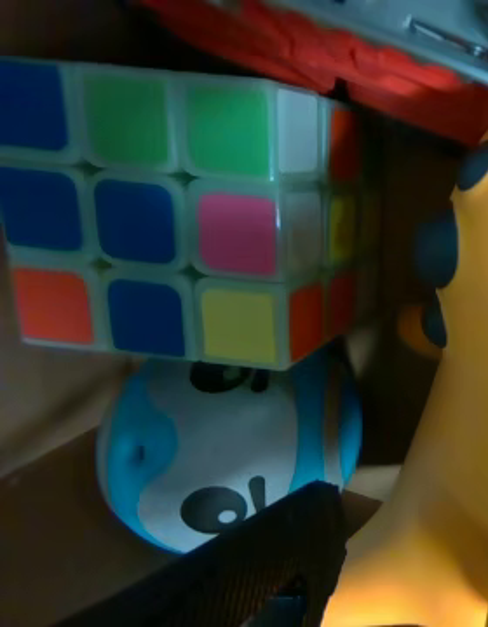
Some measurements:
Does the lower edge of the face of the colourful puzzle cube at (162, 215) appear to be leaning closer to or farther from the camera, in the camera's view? Farther.
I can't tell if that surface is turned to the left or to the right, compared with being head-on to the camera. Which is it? Left.
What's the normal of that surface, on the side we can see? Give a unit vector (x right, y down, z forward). x=-0.49, y=0.27, z=-0.83
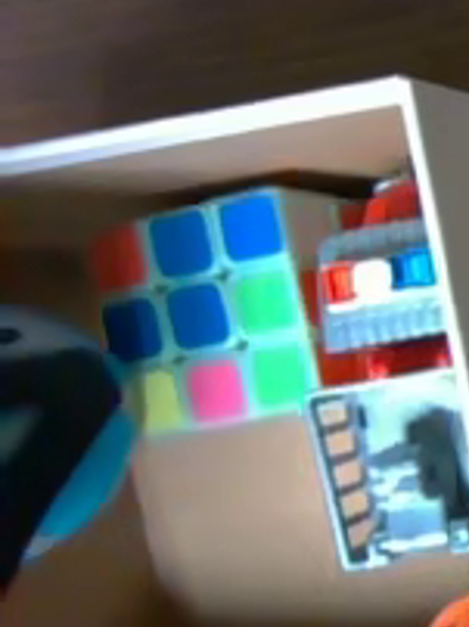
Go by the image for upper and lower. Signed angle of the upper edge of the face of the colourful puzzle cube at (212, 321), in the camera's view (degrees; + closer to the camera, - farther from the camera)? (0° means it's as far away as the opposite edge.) 6
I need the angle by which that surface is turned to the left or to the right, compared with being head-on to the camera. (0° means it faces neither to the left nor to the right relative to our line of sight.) Left by 42°.
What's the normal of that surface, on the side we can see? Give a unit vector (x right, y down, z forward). x=-0.66, y=0.07, z=-0.75
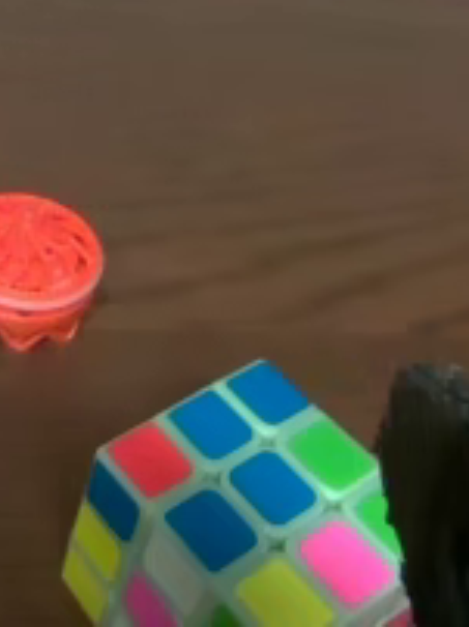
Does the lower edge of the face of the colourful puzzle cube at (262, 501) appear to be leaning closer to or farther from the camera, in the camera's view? Closer.
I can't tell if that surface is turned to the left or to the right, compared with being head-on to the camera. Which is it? Right.
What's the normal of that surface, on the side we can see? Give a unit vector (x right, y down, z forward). x=0.26, y=-0.69, z=-0.68
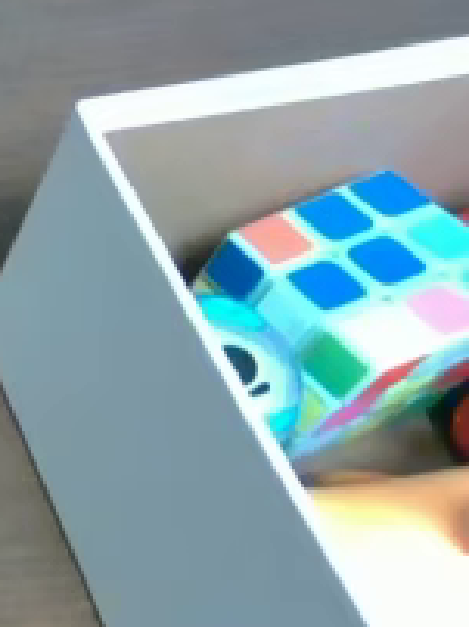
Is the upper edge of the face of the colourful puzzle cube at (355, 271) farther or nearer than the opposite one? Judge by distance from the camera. Farther.
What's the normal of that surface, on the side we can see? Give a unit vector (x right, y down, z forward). x=0.36, y=-0.61, z=-0.71
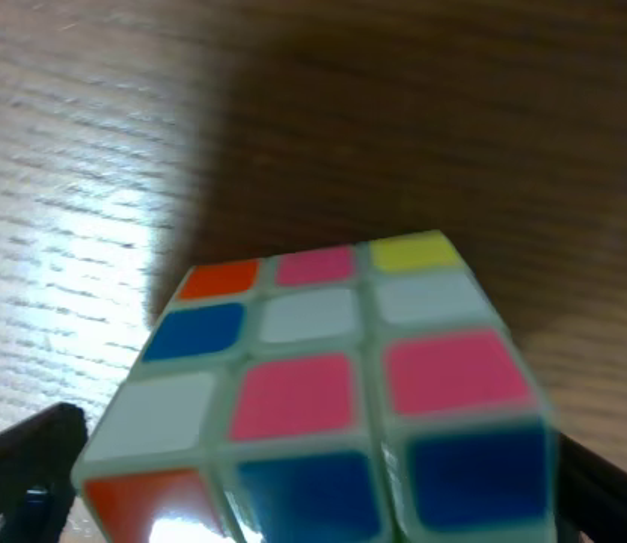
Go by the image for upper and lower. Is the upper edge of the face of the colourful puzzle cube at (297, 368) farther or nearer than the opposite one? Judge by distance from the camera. Farther.
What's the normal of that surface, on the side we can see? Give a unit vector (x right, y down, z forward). x=-0.18, y=-0.86, z=-0.48
